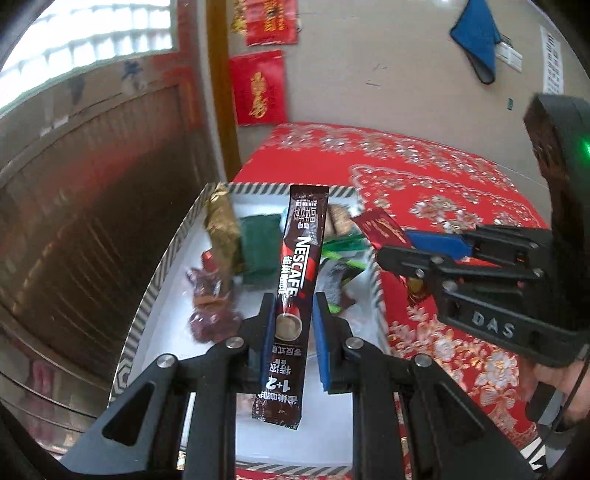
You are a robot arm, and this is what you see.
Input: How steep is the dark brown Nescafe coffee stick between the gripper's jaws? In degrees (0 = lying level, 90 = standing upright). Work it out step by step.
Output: Ends: upper (310, 183); lower (278, 427)
Axis, lower to upper (right, down, forward): x=0.12, y=-0.86, z=0.49
Up: x=0.00, y=-0.71, z=-0.70
Result: 16 degrees.
